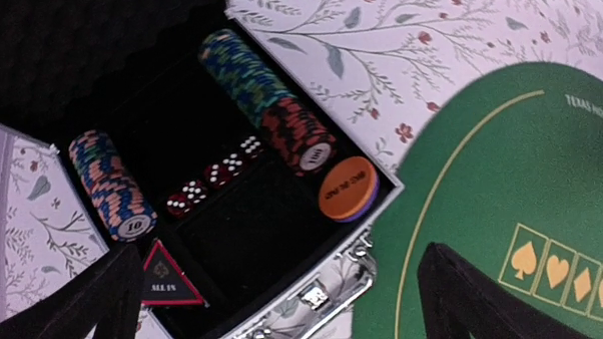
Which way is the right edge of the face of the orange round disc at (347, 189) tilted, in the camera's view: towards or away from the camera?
towards
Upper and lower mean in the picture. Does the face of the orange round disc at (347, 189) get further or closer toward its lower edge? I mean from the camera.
closer
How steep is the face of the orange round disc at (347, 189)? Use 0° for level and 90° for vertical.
52 degrees
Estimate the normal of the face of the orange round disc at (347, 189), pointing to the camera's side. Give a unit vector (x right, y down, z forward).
x=-0.67, y=-0.49, z=-0.55
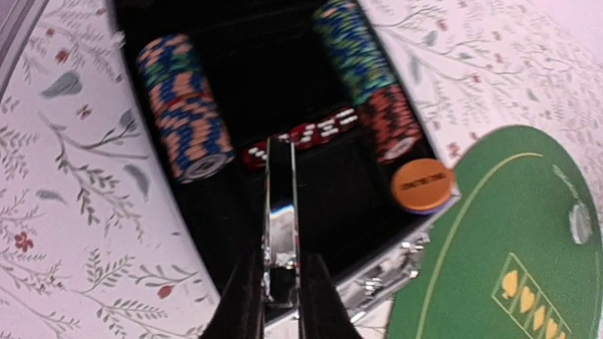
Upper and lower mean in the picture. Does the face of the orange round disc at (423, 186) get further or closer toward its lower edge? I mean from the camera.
closer
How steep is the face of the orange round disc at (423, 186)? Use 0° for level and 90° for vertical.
50 degrees
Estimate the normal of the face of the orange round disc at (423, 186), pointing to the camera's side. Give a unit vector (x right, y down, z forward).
x=-0.32, y=-0.63, z=-0.71
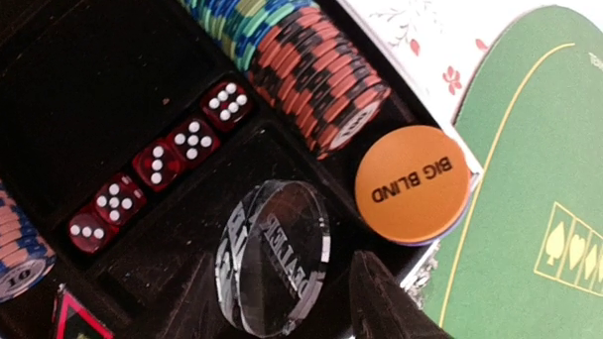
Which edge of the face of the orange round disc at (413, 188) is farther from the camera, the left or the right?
left
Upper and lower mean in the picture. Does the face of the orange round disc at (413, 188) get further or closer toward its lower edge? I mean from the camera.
closer
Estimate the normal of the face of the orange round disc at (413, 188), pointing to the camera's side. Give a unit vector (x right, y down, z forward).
x=-0.46, y=-0.30, z=-0.84
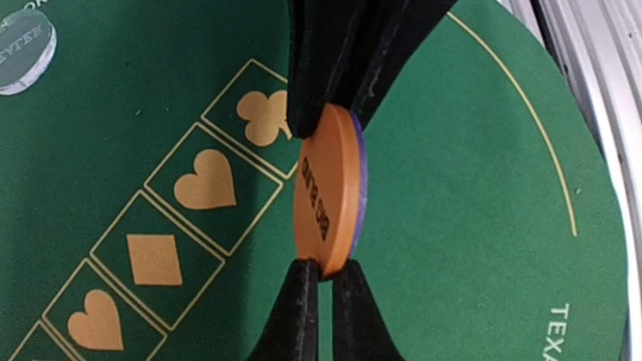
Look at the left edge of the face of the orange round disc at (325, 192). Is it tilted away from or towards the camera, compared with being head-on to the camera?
away
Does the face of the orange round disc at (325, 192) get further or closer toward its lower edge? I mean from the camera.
closer
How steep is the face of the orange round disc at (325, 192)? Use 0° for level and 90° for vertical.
71 degrees
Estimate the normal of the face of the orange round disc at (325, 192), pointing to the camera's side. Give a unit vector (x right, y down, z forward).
x=-0.94, y=-0.12, z=-0.32
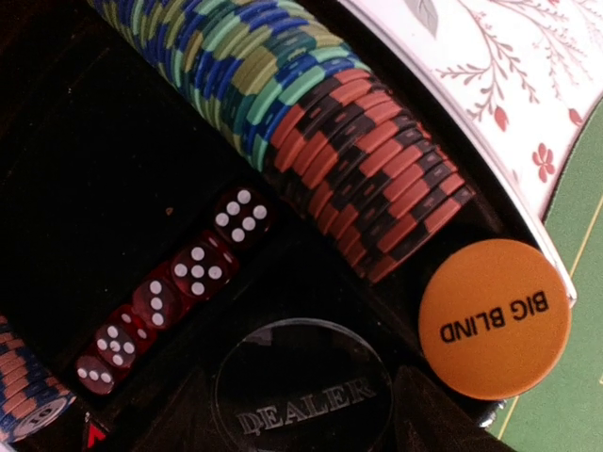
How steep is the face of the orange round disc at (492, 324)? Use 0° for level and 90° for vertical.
52 degrees
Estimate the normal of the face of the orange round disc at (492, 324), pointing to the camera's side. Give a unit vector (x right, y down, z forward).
x=-0.63, y=-0.25, z=-0.73
